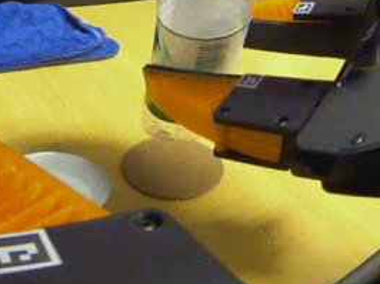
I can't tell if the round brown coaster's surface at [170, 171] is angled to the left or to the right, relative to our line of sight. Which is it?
Right
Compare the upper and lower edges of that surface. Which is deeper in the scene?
Upper
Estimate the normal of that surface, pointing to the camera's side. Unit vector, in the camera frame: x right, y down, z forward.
(0.36, -0.73, -0.58)
